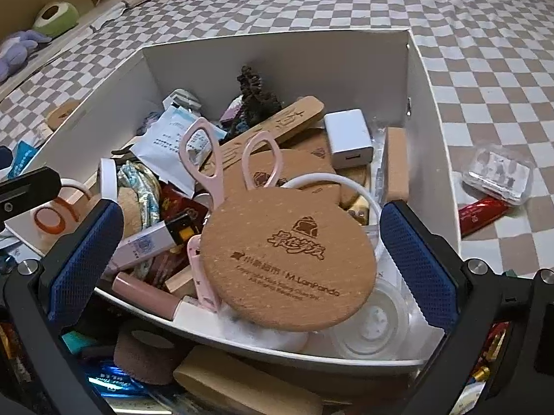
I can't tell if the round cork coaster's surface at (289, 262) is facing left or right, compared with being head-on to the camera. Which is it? Right
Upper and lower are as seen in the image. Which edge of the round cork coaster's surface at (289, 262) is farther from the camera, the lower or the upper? The upper edge
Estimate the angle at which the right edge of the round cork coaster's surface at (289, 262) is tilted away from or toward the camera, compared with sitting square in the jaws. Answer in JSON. {"direction": "away", "degrees": 9}
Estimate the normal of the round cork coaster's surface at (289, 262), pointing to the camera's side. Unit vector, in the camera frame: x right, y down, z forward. [0.20, -0.70, -0.69]
